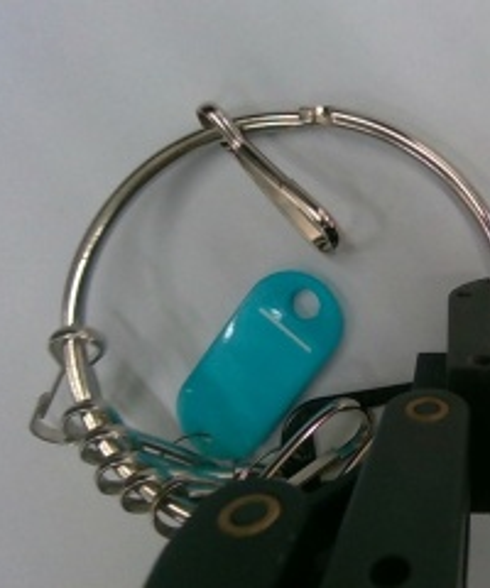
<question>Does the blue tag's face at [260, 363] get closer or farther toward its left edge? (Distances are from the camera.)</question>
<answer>Farther</answer>
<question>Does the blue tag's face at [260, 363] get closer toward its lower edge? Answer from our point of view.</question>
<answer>No</answer>
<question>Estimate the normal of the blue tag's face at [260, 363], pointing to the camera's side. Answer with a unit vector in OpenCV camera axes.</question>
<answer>(-0.41, 0.07, -0.91)</answer>
